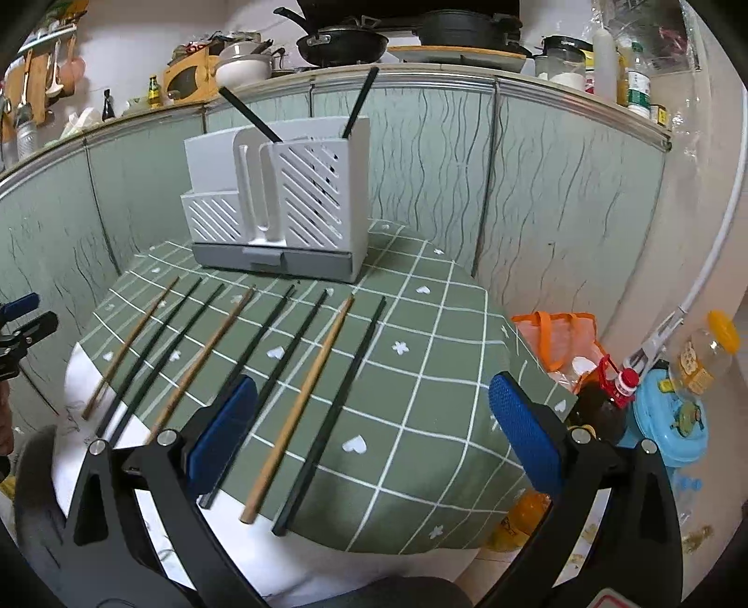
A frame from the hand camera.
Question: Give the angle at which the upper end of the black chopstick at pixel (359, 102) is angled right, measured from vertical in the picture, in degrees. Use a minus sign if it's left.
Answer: 24

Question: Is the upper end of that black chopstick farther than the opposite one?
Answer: no

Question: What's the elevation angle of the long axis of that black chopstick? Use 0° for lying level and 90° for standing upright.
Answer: 50°

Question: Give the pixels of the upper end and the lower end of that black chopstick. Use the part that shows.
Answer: (376, 66) and (344, 138)

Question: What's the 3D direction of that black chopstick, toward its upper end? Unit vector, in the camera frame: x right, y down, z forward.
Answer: x=0.35, y=-0.26, z=-0.90

